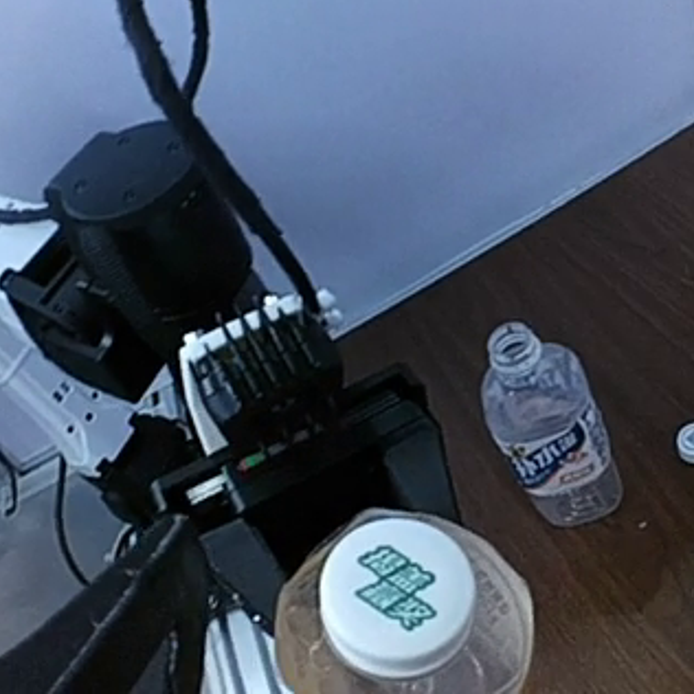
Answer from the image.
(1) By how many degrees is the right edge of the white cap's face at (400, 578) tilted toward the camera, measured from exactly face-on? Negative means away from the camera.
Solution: 2
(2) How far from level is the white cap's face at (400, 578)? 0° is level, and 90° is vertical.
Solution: 25 degrees
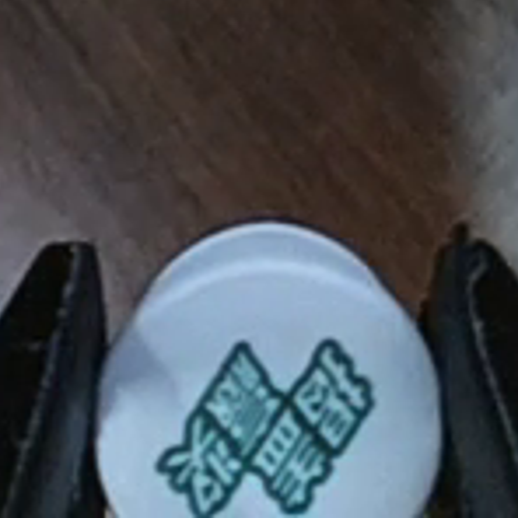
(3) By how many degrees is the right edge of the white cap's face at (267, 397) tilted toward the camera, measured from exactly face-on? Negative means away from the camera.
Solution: -3
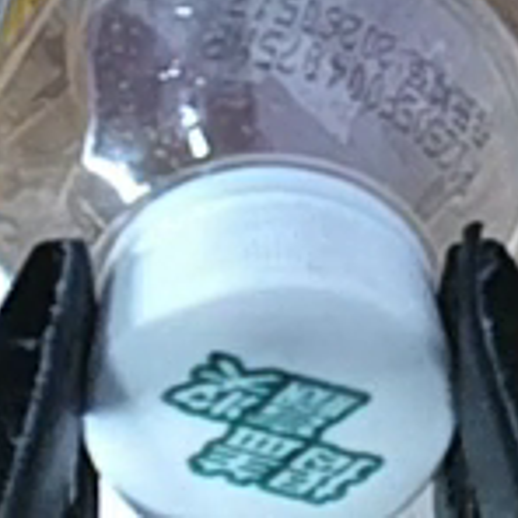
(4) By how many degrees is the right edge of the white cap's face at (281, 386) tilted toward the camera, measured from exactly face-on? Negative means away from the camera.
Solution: -6
